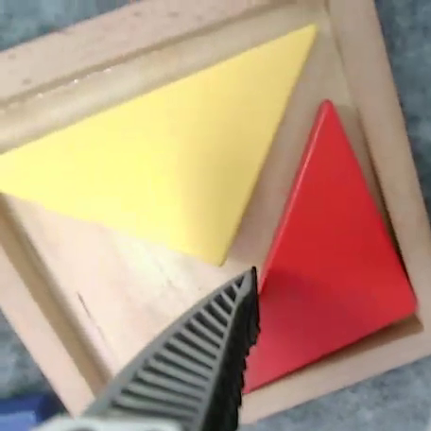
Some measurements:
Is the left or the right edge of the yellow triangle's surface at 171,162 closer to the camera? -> right
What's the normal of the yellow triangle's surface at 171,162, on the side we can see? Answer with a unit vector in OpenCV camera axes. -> x=-0.10, y=0.22, z=-0.97
